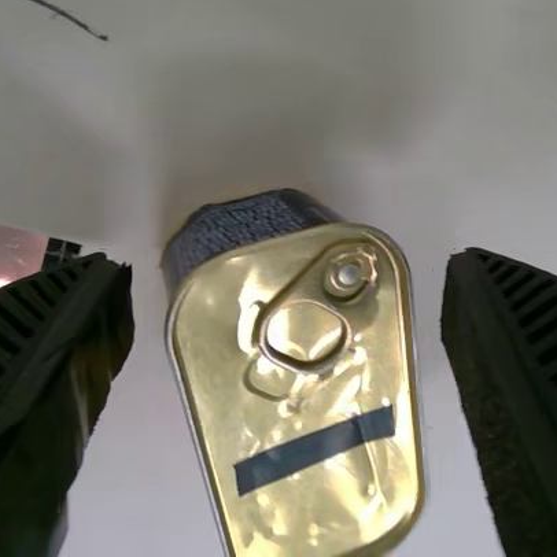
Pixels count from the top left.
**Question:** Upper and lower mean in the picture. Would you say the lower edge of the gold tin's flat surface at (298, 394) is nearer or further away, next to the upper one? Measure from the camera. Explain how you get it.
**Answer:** Normal (right, down, forward): [0.15, 0.26, -0.95]
Result: further away

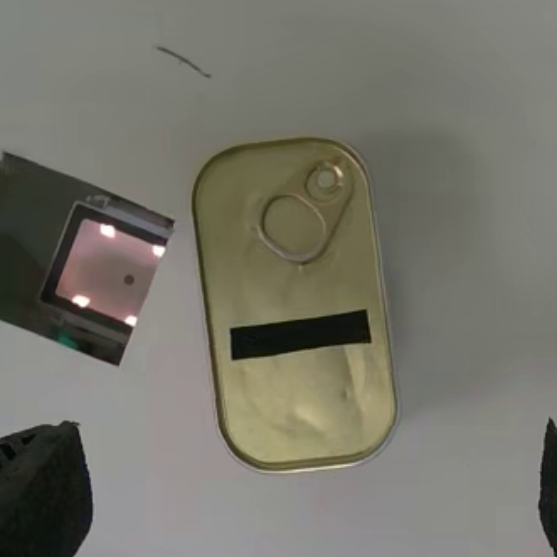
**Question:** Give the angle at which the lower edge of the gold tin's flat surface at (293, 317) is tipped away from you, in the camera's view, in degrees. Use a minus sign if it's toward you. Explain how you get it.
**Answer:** Normal (right, down, forward): [-0.12, -0.15, -0.98]
Result: -5

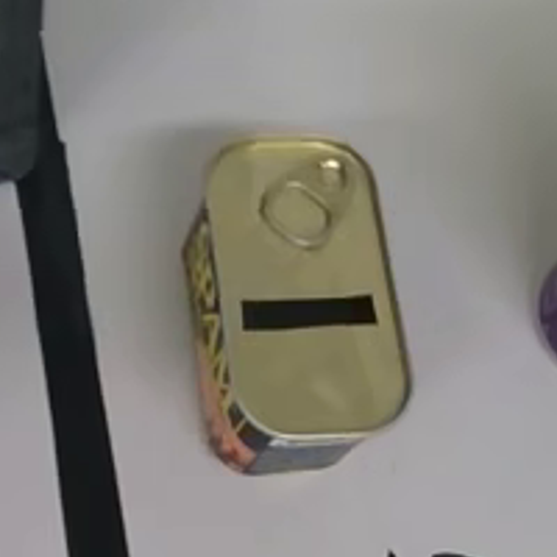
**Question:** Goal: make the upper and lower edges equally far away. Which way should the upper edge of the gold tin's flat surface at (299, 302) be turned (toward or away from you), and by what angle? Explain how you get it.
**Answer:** Normal (right, down, forward): [0.25, -0.41, -0.88]
Result: turn it toward me by 24 degrees

